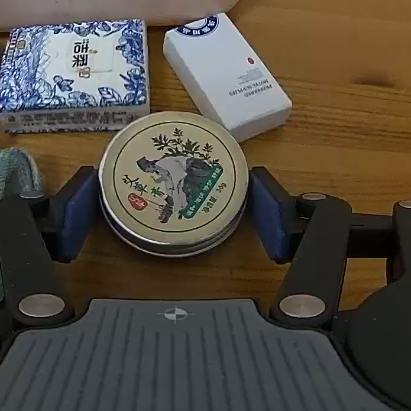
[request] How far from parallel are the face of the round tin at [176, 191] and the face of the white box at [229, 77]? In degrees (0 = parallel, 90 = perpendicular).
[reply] 4 degrees
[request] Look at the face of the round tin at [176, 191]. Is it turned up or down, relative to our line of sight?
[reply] up
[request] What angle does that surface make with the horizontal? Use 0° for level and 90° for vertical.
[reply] 3 degrees
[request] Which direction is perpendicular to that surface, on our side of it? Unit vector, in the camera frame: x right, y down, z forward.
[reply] x=0.04, y=-0.33, z=-0.94
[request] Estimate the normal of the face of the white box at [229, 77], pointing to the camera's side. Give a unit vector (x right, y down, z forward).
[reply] x=0.08, y=-0.39, z=-0.92
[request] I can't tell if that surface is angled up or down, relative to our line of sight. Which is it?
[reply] up
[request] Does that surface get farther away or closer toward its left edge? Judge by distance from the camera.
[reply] closer
